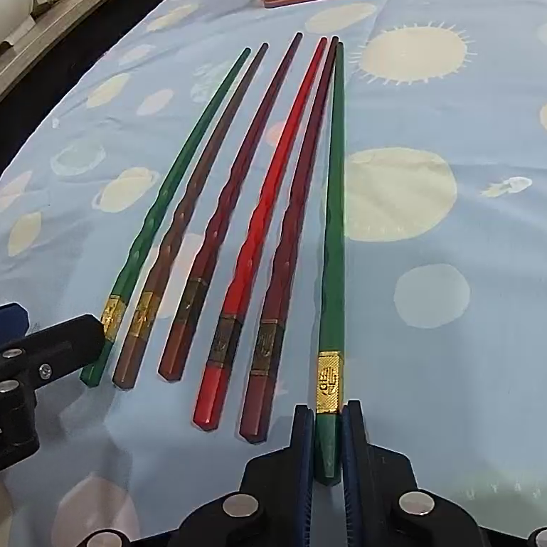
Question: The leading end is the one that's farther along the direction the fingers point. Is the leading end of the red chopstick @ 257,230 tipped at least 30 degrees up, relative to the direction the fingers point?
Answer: Yes.

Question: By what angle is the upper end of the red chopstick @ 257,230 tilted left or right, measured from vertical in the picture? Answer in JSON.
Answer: {"direction": "right", "degrees": 17}

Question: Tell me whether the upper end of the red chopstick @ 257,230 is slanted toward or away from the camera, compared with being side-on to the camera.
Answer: Away.

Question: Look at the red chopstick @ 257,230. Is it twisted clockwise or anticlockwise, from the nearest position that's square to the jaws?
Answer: Clockwise.

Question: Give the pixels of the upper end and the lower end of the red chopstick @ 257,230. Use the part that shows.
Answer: 324,37 and 203,429

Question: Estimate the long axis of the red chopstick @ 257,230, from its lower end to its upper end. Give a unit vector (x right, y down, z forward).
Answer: [0.21, -0.83, 0.51]

